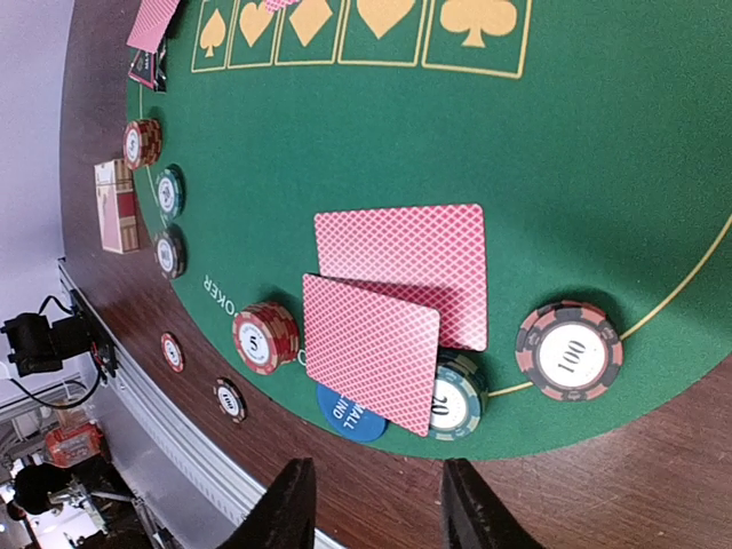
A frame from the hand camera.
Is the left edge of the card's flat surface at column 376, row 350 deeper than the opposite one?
yes
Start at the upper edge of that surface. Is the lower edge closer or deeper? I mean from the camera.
deeper
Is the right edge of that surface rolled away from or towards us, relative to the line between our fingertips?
towards us
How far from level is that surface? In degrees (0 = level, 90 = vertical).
9°
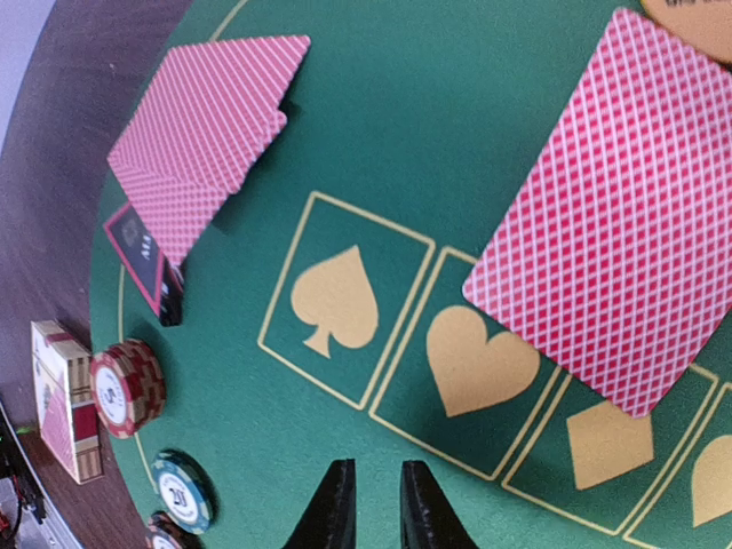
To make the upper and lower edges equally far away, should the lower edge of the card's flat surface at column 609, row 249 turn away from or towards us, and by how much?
turn it towards us by 4°
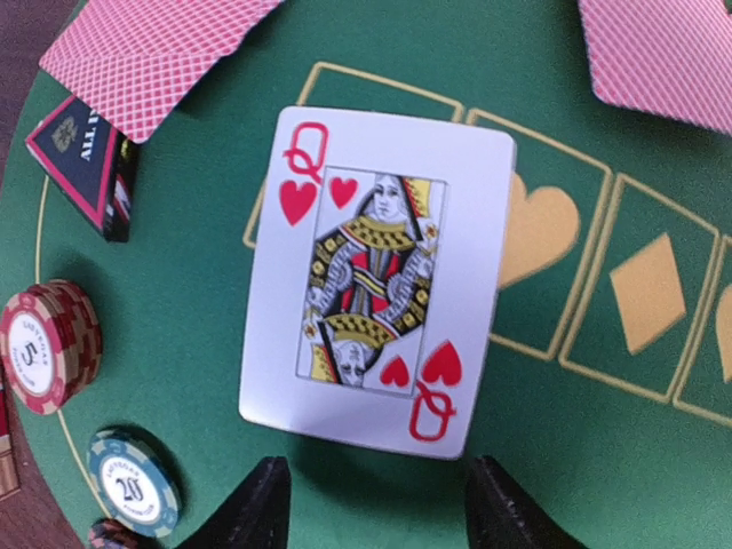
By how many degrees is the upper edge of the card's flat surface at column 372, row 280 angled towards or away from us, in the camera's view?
towards us by 2°
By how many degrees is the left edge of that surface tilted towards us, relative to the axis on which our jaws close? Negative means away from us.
-5
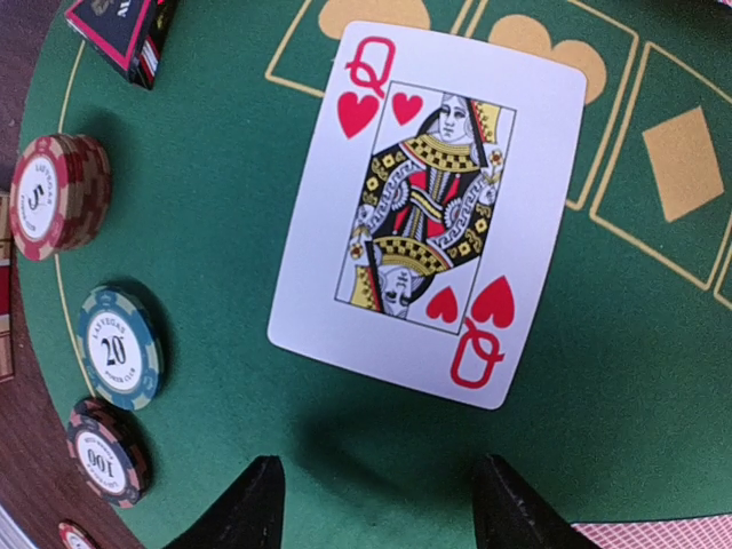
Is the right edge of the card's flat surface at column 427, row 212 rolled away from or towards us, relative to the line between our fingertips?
towards us
